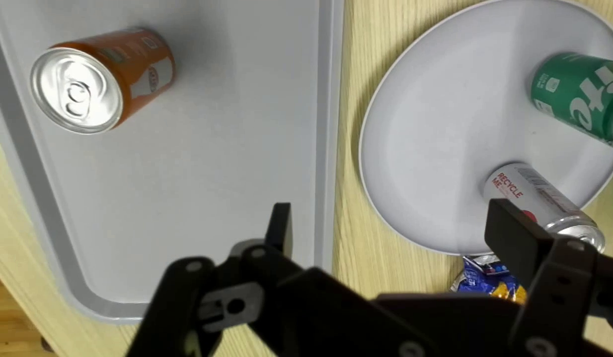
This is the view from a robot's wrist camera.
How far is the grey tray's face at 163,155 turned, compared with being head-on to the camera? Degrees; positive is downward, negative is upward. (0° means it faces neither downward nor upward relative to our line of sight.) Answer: 26
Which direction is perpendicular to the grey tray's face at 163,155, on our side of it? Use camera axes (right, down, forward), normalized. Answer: (0.00, 0.46, -0.89)
